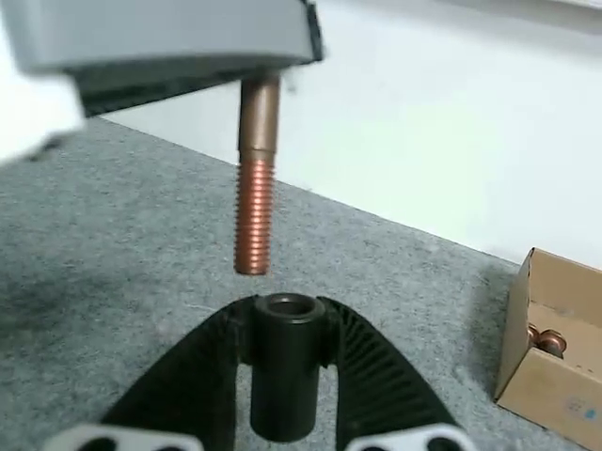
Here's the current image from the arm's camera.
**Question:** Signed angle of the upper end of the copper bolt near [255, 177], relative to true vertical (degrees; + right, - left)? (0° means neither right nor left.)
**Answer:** -4

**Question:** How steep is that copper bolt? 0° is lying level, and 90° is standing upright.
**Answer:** 61°

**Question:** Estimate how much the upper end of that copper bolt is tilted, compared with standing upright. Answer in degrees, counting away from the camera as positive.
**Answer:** 29

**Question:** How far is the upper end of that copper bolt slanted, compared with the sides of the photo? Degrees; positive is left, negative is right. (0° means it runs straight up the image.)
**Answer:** -3

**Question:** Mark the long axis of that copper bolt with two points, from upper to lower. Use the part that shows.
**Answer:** [262, 74] and [249, 274]

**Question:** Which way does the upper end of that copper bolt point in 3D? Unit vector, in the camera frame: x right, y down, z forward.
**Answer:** x=0.06, y=-1.00, z=-0.02

